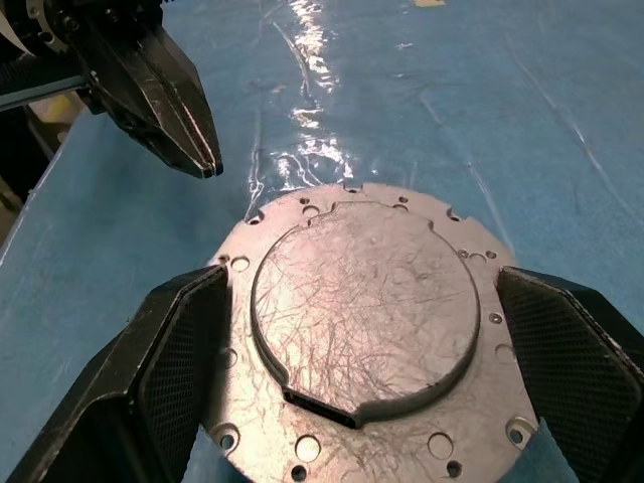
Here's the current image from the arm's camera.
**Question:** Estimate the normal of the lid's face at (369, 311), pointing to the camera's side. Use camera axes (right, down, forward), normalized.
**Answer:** x=0.00, y=-0.67, z=-0.74

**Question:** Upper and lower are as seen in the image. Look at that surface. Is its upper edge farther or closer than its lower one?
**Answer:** Farther

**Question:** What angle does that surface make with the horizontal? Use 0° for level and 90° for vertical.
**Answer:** 5°

